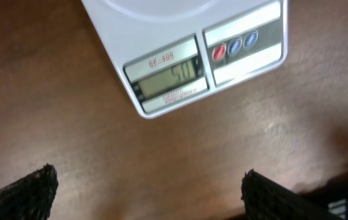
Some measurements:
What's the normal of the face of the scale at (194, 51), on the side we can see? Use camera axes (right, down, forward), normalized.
(0.21, 0.50, -0.84)
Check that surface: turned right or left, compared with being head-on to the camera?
Right.
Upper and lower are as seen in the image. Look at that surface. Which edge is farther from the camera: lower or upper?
Lower.
